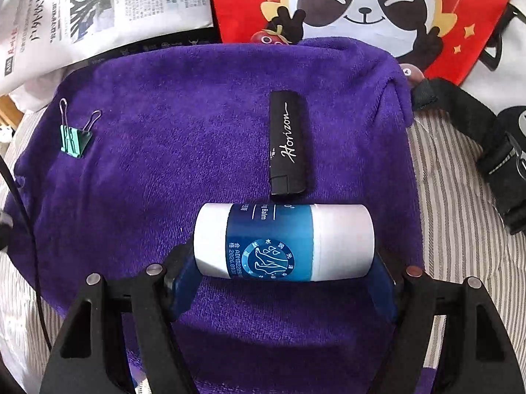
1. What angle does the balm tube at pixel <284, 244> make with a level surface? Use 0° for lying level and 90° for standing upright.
1 deg
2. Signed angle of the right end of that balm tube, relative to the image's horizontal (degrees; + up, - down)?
-1
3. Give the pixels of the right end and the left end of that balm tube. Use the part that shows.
<374, 241> and <193, 238>
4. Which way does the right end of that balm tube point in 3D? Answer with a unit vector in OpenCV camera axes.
x=1.00, y=0.03, z=-0.09
